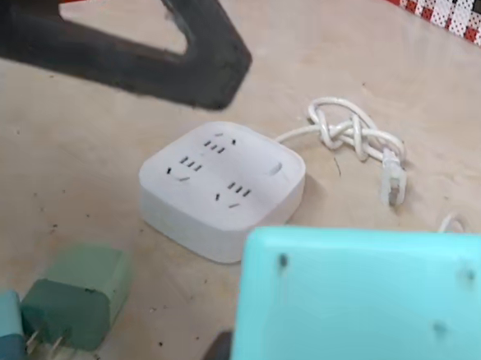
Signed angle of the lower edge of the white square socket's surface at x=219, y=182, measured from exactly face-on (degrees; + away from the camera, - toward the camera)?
-52
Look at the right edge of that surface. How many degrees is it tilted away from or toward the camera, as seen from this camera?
4 degrees away from the camera.
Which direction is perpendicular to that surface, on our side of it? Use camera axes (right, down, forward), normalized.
(0.06, -0.79, -0.62)
